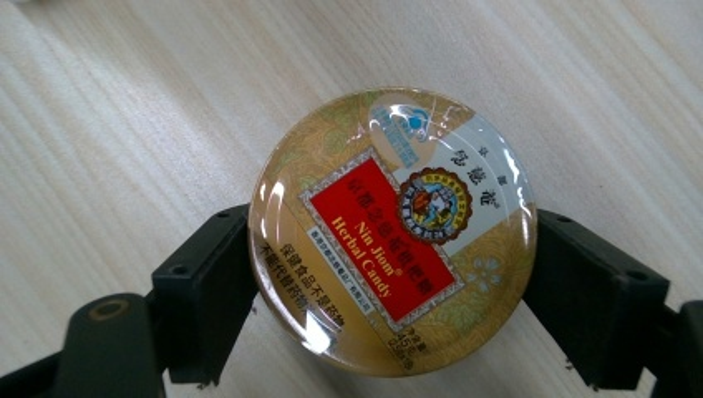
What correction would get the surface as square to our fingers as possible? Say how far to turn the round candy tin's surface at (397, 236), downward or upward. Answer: Turn it 17 deg downward
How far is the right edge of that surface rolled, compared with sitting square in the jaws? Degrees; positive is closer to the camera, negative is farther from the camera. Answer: -1
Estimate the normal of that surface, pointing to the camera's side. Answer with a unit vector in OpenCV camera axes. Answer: [0.03, 0.02, -1.00]
